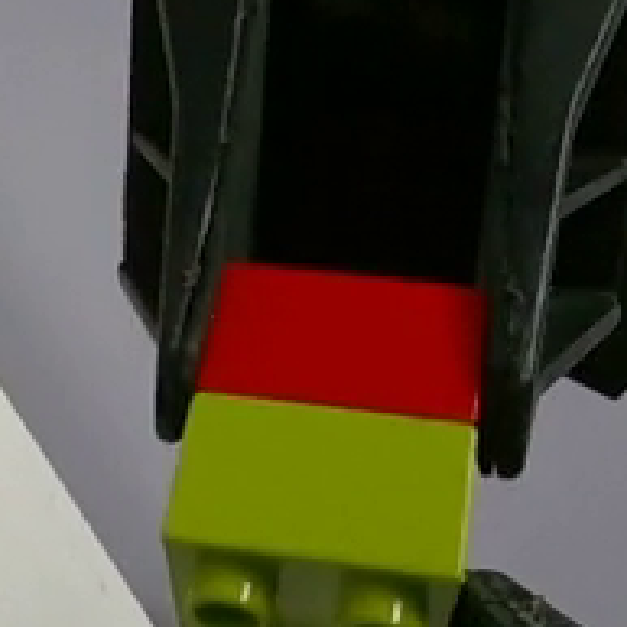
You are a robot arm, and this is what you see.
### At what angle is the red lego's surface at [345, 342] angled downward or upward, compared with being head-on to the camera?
Upward by 38°

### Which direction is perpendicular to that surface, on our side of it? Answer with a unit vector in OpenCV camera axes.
x=0.03, y=-0.63, z=-0.78

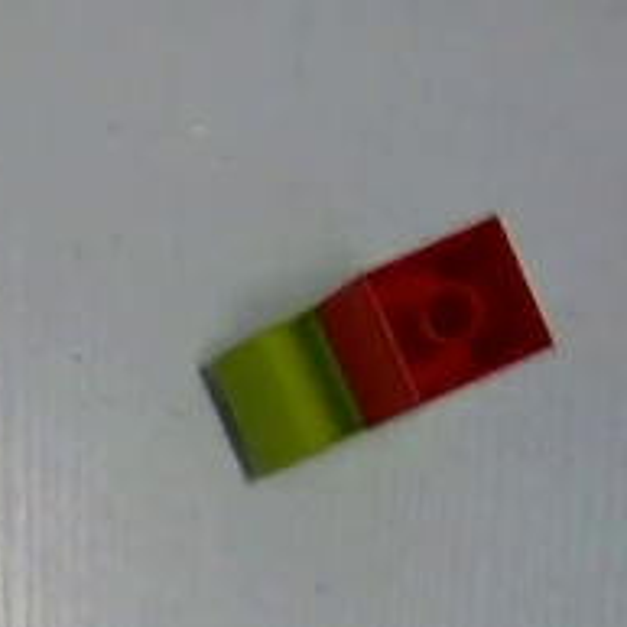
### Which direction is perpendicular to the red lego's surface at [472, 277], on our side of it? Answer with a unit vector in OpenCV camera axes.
x=0.20, y=-0.32, z=-0.93

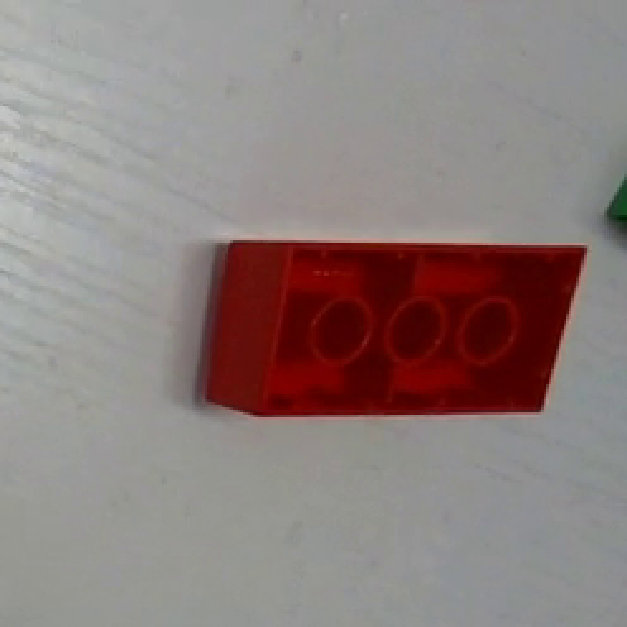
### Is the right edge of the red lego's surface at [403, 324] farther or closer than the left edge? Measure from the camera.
Farther

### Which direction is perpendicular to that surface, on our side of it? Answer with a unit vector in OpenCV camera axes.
x=0.56, y=0.20, z=-0.80

